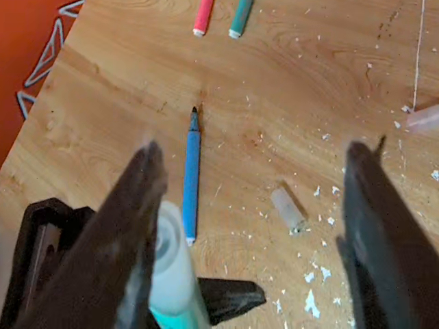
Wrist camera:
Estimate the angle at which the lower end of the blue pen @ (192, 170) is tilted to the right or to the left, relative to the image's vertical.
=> 3° to the left.
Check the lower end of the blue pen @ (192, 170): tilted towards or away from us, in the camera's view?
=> Towards us.
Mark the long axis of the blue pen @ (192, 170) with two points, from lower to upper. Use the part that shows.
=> (188, 242) and (196, 107)
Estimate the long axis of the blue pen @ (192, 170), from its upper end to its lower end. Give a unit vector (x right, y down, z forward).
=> [-0.01, 0.98, -0.19]
